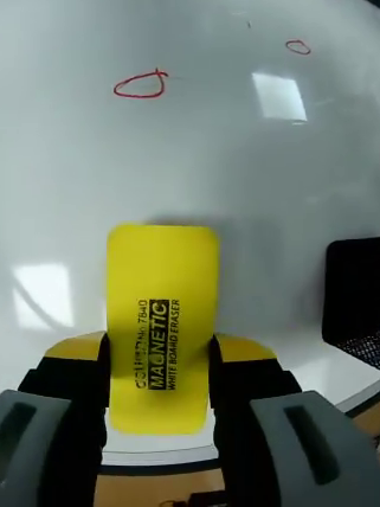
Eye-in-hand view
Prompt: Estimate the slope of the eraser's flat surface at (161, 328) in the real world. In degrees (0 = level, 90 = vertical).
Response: 1°

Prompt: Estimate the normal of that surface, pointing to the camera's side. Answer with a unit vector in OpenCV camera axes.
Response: (0.15, -0.01, -0.99)

